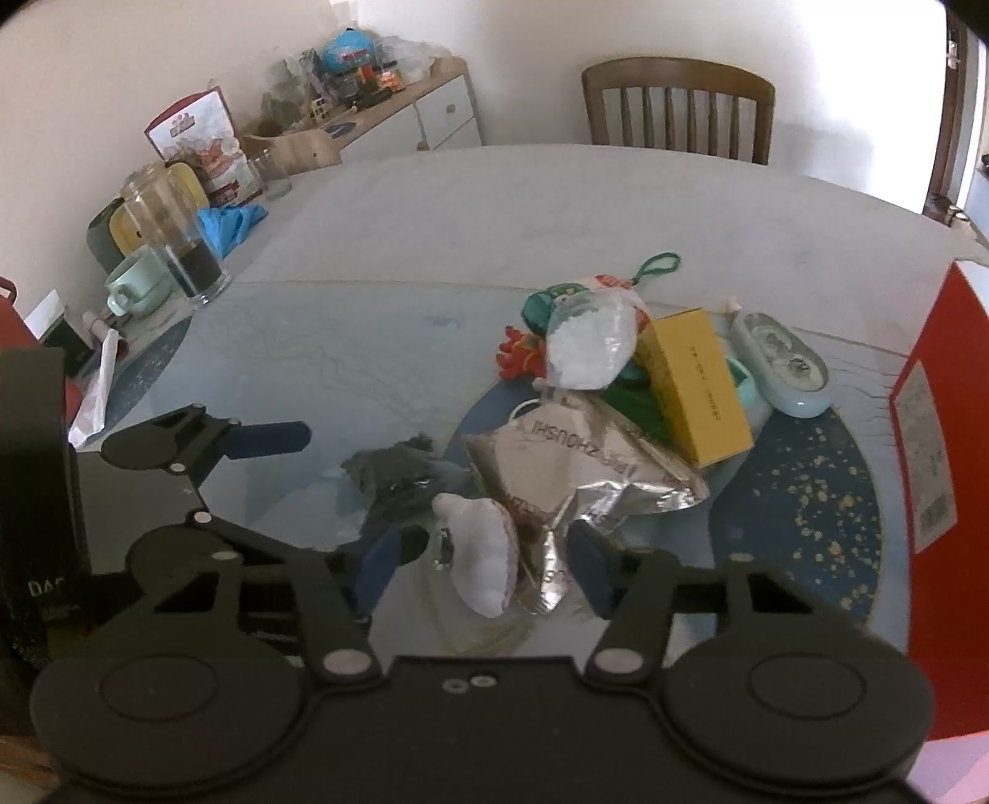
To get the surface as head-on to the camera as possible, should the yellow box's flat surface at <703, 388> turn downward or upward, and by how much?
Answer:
turn it 10 deg down
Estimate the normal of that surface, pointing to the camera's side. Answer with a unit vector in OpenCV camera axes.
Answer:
[-0.08, -0.13, -0.99]
